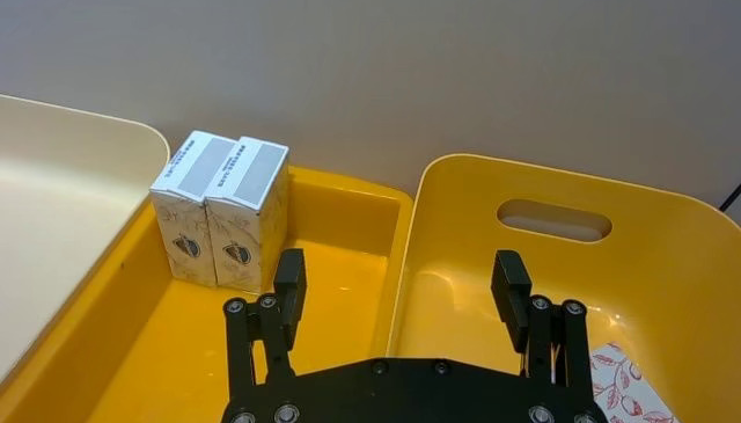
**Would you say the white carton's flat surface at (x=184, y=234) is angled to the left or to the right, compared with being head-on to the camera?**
Left

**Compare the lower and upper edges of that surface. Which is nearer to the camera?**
Upper

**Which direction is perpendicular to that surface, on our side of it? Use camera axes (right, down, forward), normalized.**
[-0.17, 0.72, -0.67]

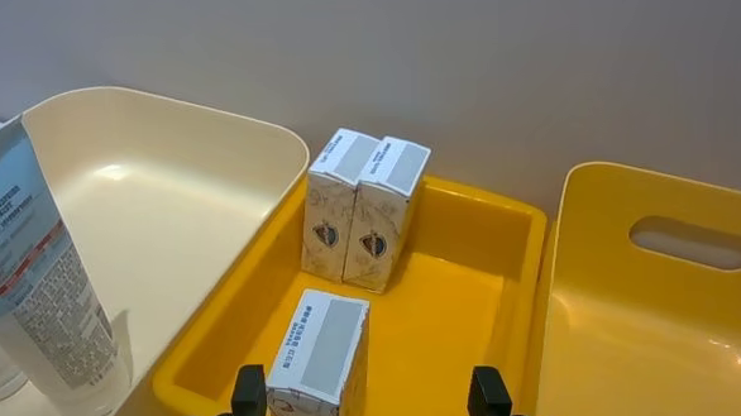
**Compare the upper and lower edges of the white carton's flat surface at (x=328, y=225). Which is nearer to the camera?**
Upper

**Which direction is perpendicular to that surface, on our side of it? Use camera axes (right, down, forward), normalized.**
[-0.29, 0.57, -0.77]

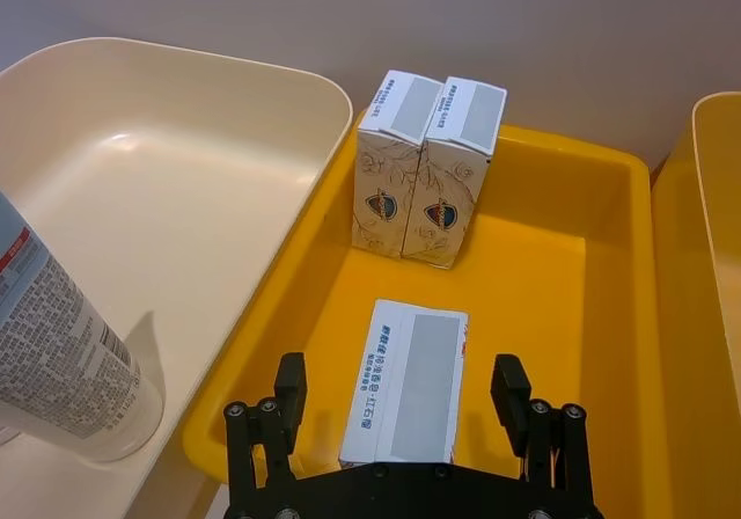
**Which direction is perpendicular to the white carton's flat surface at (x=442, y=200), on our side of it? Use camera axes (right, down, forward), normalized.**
[-0.30, 0.74, -0.60]

